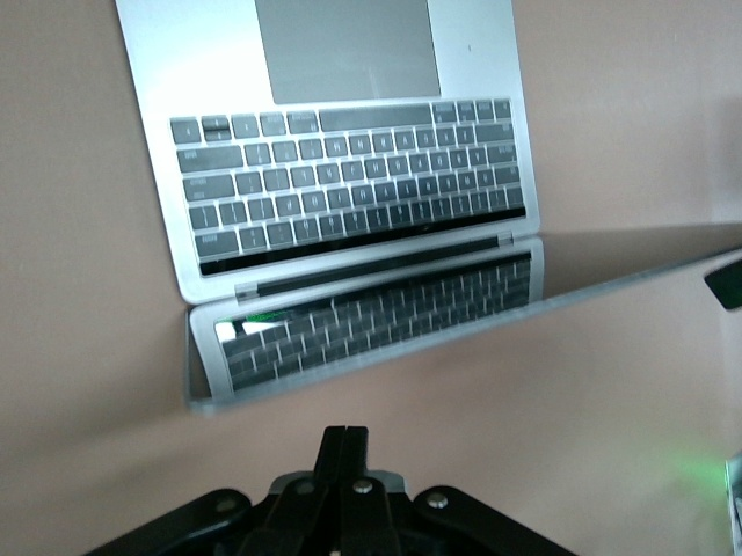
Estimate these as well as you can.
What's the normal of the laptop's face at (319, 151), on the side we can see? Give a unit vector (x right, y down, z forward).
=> x=0.38, y=0.04, z=-0.93
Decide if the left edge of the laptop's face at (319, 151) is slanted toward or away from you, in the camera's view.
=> toward me
